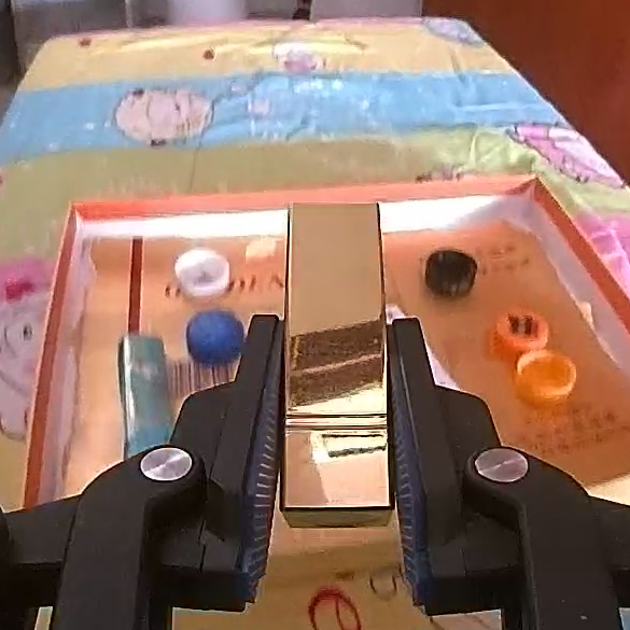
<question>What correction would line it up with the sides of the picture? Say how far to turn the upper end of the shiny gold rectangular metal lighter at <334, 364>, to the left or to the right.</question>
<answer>0°</answer>
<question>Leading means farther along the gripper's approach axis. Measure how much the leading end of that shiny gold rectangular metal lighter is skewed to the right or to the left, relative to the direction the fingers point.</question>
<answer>0°</answer>
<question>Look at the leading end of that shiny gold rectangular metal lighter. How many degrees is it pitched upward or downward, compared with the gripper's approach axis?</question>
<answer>33° up</answer>
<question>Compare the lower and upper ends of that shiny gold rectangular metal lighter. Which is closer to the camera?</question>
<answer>lower</answer>
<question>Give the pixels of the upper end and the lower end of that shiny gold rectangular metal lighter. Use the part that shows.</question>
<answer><335, 202> and <334, 525></answer>
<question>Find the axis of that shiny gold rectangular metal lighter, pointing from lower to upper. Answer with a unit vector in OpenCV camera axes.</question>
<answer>x=0.02, y=-0.88, z=0.48</answer>
